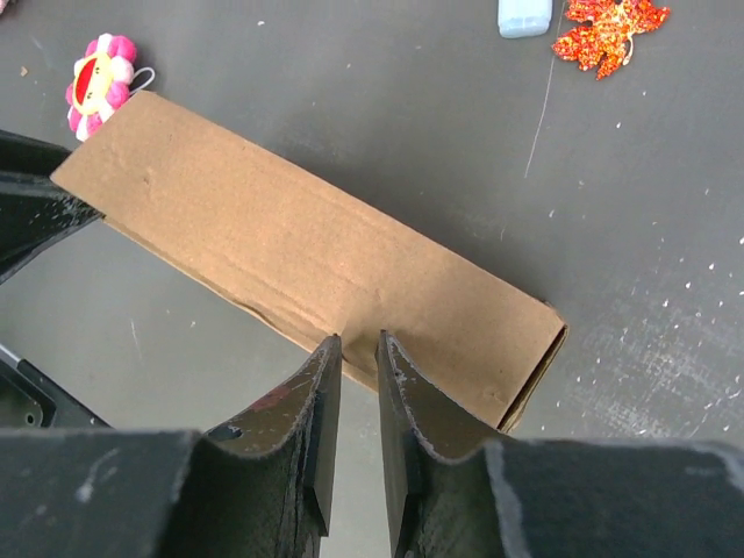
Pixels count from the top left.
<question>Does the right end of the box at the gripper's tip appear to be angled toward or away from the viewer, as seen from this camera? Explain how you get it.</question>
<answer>Ends: right [545, 375]; left [72, 138]
Axis, left to right (right, down, forward): x=0.88, y=0.43, z=-0.20
Result: Toward.</answer>
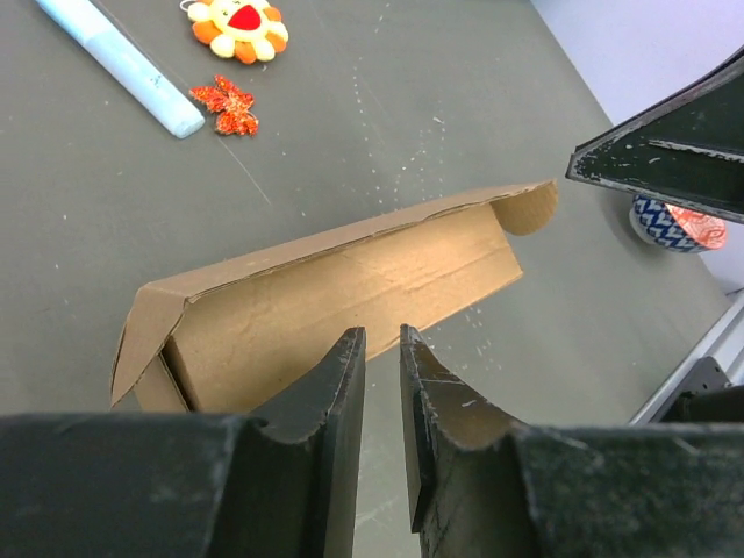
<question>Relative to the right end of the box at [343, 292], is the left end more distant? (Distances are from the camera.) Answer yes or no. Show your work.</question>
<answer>Ends: left [104, 383]; right [564, 208]
Axis, right to left (right, down, forward): x=-0.79, y=0.30, z=-0.54
Result: No.</answer>
